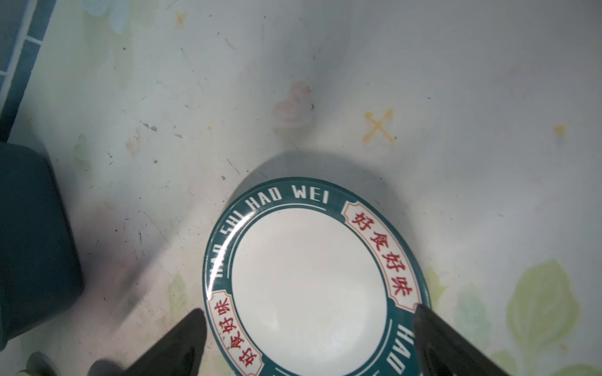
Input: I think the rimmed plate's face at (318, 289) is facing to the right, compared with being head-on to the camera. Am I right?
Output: No.
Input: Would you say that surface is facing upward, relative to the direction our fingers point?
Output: Yes.
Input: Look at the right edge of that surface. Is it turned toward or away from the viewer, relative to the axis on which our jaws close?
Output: Toward the viewer.
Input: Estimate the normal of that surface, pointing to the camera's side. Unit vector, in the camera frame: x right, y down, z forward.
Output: [-0.35, 0.04, -0.94]
